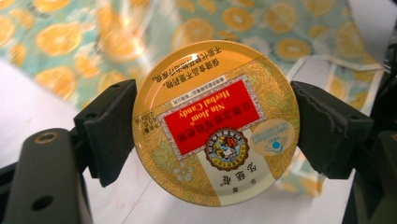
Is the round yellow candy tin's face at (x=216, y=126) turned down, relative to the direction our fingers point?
no

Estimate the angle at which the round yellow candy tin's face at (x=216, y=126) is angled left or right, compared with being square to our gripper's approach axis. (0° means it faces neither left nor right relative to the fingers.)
0 degrees

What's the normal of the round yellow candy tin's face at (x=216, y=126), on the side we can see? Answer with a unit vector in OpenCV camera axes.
x=0.00, y=0.02, z=-1.00

